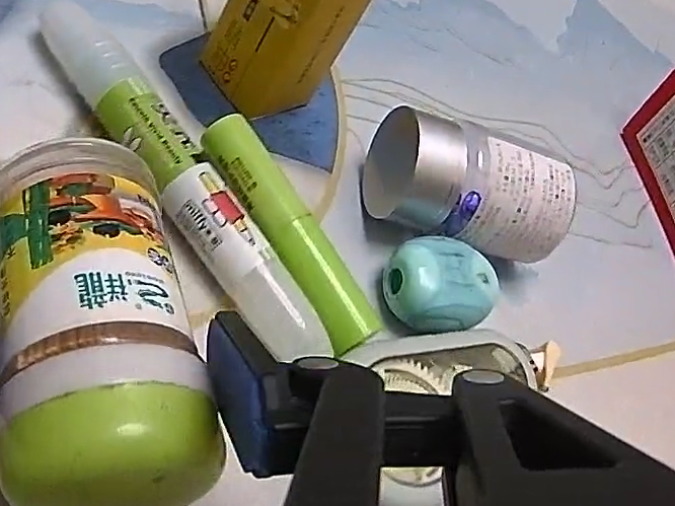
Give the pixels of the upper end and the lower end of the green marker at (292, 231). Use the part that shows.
(216, 121) and (364, 341)
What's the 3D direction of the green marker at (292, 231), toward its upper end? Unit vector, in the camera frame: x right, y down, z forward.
x=-0.56, y=-0.80, z=0.20
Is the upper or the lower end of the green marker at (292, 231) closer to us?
The lower end
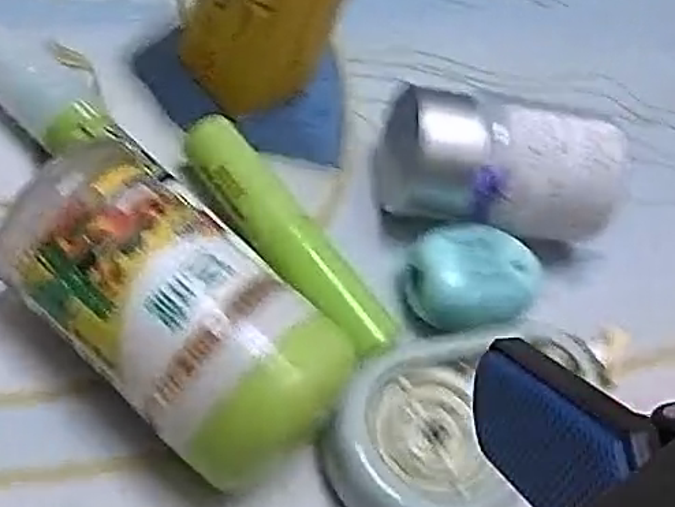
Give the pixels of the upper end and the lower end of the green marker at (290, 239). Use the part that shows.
(192, 127) and (386, 350)
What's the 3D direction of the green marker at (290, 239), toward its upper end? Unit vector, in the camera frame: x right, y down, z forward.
x=-0.64, y=-0.72, z=0.27
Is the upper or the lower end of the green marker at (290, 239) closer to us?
The lower end
